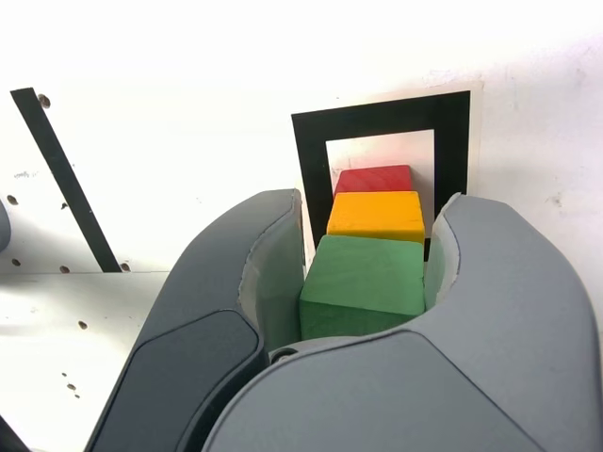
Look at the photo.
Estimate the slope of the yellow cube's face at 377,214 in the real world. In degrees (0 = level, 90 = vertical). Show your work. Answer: Normal (right, down, forward): (-0.16, -0.84, -0.52)
Up: (-0.20, 0.48, -0.86)
Result: 86 degrees.
